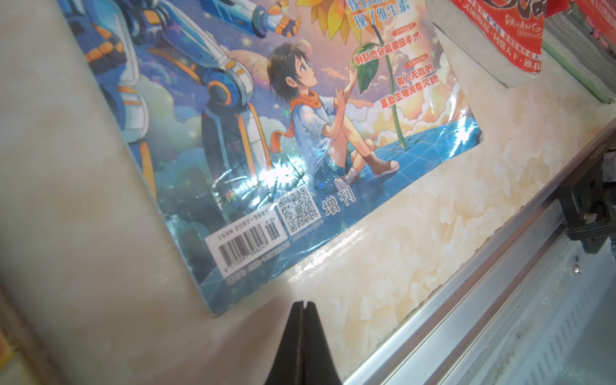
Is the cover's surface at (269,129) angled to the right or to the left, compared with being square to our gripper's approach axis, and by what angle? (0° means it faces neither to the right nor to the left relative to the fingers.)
right by 23°
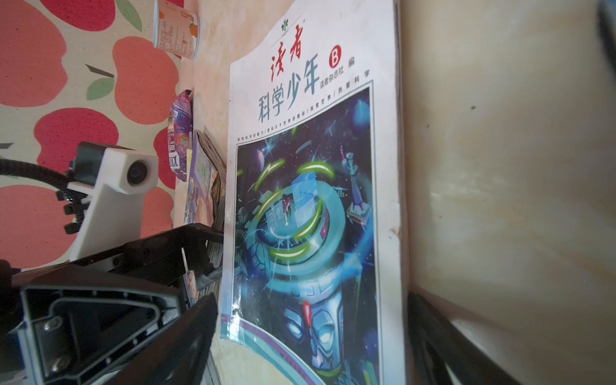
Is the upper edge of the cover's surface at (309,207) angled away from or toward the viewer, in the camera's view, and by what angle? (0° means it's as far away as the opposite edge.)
0°
